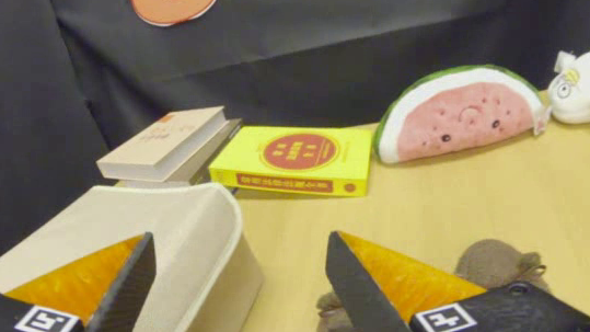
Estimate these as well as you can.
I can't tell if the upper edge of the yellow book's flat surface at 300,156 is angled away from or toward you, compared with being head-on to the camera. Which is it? Away from me
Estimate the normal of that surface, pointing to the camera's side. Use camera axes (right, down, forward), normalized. [-0.06, -0.79, -0.60]
